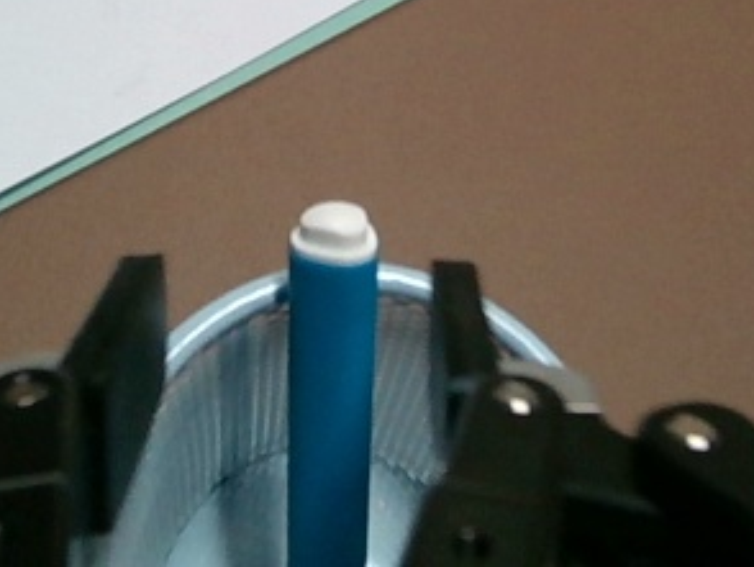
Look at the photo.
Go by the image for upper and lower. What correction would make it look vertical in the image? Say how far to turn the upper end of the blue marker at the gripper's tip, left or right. turn it left by 1 deg
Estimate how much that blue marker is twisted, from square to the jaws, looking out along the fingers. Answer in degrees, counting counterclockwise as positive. -2
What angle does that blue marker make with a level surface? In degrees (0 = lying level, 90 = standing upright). 47 deg
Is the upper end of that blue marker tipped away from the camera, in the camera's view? no
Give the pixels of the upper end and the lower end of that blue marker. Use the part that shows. (x=333, y=203) and (x=329, y=566)
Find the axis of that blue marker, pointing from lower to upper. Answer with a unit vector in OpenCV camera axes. (0.02, -0.93, -0.38)
